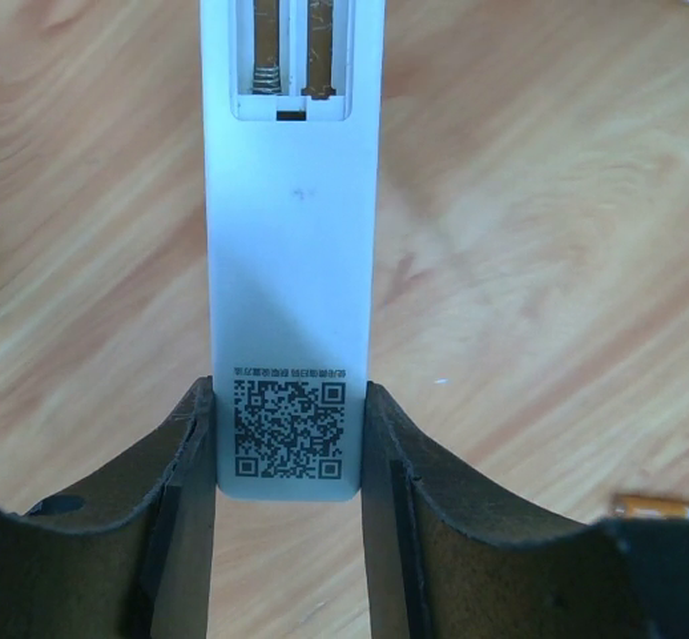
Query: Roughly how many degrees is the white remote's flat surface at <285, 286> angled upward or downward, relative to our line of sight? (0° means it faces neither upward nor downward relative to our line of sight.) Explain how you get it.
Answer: Normal (right, down, forward): [0.08, 0.27, -0.96]
Result: 13° downward
